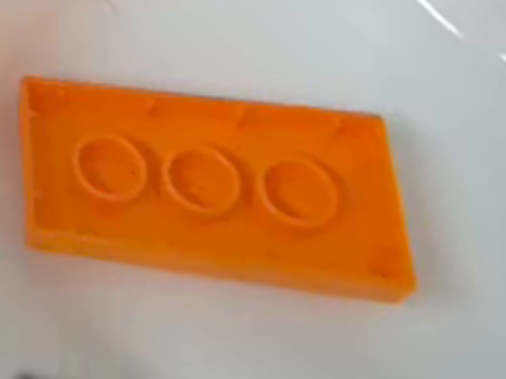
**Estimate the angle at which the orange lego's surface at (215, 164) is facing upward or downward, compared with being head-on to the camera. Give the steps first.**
Normal (right, down, forward): x=0.22, y=-0.30, z=-0.93
Result: 18 degrees upward

